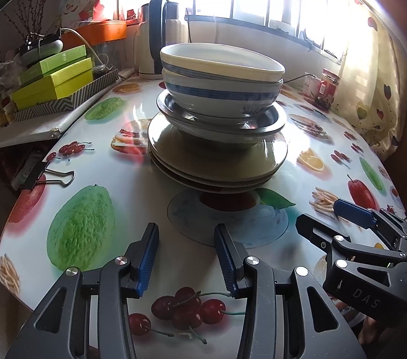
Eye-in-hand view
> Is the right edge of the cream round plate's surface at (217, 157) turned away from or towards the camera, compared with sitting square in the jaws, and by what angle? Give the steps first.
Normal (right, down, forward): [0.07, -0.64, -0.77]
Line between the fingertips: [0.99, 0.01, 0.12]
Result: Towards by 2 deg.
